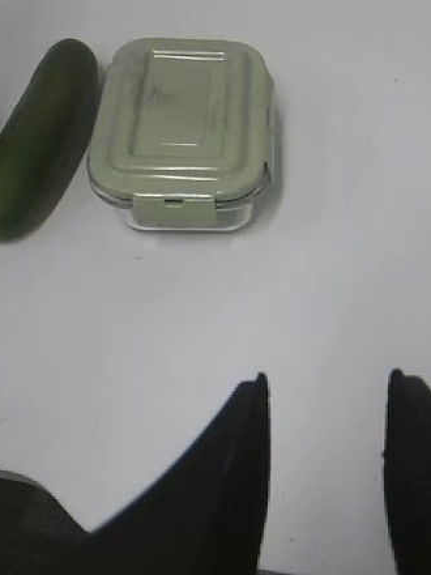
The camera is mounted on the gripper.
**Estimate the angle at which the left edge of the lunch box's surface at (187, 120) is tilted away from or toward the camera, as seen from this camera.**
6 degrees away

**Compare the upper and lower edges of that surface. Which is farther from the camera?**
upper

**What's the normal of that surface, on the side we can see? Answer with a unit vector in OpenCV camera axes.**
[-0.06, -0.54, -0.84]

